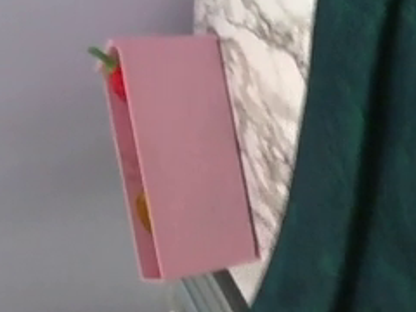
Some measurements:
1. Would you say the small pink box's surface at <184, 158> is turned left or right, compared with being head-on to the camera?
right
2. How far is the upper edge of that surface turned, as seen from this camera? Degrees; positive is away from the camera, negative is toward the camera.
9
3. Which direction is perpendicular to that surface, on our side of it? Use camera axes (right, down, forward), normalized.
(0.38, -0.15, -0.91)
